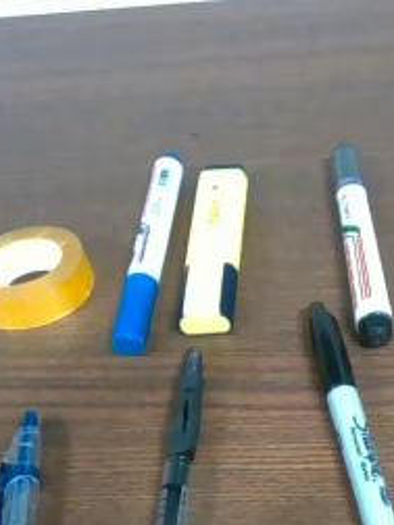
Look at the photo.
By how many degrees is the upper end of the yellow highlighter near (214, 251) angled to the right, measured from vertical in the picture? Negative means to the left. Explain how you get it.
Ends: upper (222, 163); lower (206, 336)
Result: 5
